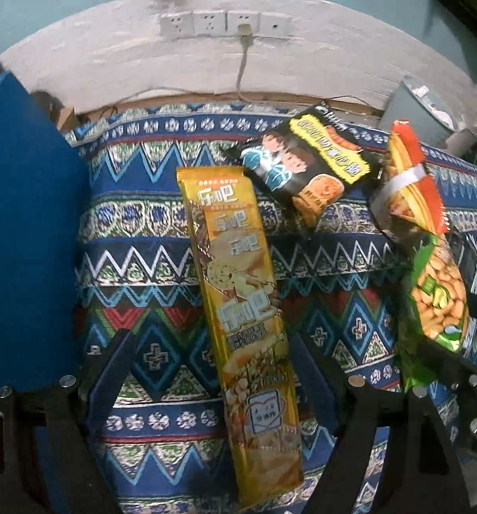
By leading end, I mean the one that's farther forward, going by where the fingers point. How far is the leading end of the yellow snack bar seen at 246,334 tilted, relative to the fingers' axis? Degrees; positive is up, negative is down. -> 62
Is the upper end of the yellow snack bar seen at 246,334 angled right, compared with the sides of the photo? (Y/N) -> N
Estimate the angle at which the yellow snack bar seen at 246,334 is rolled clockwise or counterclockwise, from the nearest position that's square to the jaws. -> 11 deg counterclockwise
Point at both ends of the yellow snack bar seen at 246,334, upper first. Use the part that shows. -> 211,160 and 271,504
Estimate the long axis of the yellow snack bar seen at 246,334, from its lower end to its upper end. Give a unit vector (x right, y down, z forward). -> [-0.20, -0.95, 0.23]
